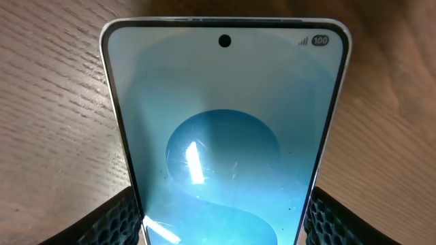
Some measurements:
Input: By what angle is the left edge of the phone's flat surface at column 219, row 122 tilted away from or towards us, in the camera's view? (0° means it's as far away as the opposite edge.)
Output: 2° away from us
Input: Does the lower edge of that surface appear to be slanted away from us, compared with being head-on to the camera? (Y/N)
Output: Y
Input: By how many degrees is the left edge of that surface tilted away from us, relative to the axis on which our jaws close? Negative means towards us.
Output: 2
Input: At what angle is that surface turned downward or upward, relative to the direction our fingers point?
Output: 2° downward
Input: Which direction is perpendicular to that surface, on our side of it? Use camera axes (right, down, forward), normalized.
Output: (-0.04, 0.47, -0.88)
